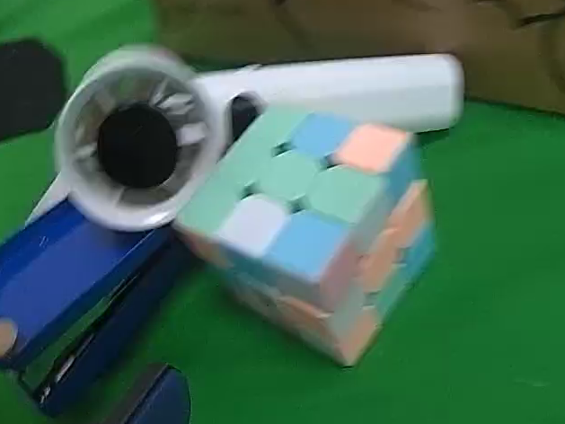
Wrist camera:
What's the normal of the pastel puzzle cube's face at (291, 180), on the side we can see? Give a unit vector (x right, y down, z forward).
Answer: x=-0.33, y=-0.53, z=-0.79
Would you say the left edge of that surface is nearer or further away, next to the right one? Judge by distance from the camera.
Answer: further away
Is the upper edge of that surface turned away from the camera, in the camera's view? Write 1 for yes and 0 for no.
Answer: 1
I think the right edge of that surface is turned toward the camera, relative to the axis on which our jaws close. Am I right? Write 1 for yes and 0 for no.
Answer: 1
